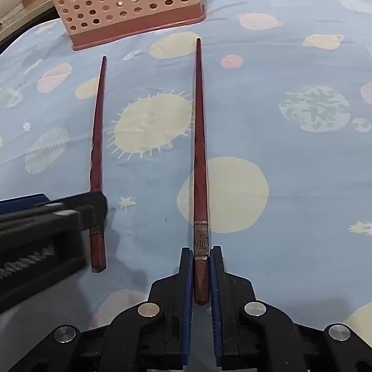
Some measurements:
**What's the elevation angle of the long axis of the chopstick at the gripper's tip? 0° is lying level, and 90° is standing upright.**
2 degrees.

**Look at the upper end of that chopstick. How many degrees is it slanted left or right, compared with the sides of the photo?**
Left by 1 degree.

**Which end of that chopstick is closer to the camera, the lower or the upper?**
The lower end.

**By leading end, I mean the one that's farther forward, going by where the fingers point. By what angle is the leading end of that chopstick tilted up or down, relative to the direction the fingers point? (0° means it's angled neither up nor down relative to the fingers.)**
Up by 42 degrees.

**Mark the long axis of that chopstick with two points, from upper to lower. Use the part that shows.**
[198, 38] and [202, 304]

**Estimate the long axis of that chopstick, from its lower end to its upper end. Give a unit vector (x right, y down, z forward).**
x=0.02, y=-0.82, z=0.57

